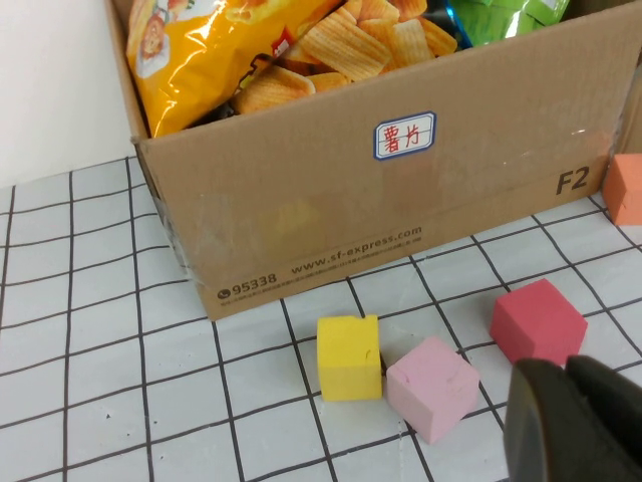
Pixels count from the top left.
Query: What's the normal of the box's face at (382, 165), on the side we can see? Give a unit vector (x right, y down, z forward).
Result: (0.34, 0.69, -0.64)
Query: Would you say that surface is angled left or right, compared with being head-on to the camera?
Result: Right
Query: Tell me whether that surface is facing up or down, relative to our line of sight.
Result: Down
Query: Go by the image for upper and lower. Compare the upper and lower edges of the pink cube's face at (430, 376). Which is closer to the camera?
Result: The lower edge
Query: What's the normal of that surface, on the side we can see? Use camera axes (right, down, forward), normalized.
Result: (-0.09, -0.69, -0.71)
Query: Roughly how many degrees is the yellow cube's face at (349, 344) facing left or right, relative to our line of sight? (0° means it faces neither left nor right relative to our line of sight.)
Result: Left by 3 degrees
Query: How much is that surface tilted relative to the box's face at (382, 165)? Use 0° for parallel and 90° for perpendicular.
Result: 87 degrees
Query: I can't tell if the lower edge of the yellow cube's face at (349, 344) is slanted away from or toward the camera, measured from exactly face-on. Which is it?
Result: Toward the camera
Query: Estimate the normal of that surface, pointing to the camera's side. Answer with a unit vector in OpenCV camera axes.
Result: (-0.08, -0.70, -0.71)
